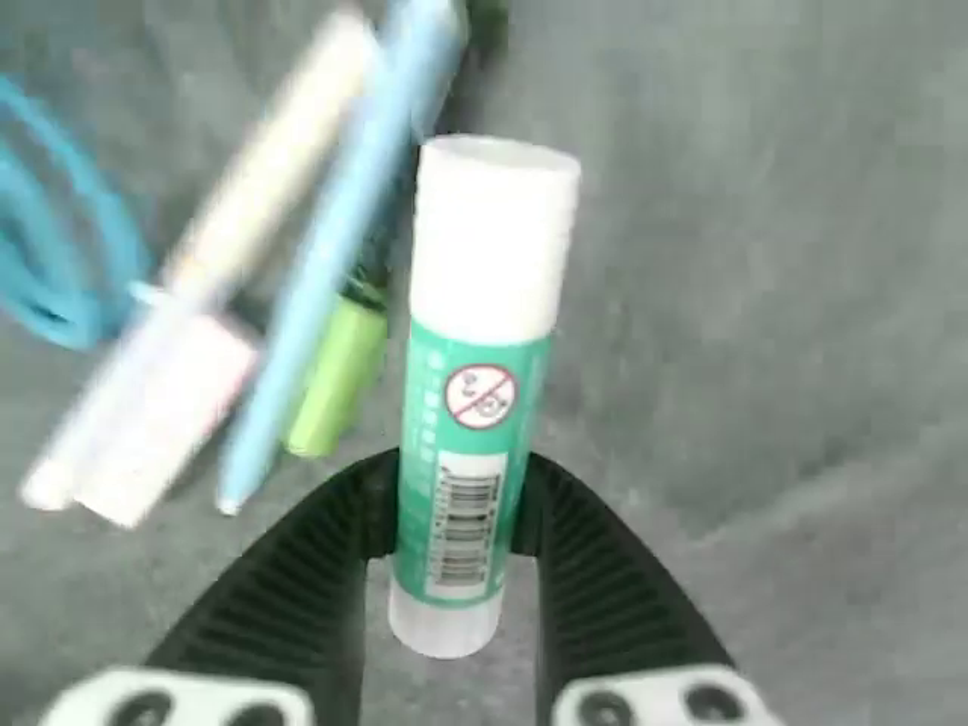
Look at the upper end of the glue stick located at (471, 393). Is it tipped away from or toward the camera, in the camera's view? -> Toward the camera
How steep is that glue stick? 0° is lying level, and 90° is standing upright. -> 15 degrees
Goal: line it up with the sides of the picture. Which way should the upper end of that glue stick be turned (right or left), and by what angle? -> Turn it left by 7 degrees
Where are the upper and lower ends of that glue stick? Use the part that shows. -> (504, 139) and (437, 657)
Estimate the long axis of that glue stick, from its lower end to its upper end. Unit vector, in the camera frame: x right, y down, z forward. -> [0.12, -0.86, -0.49]
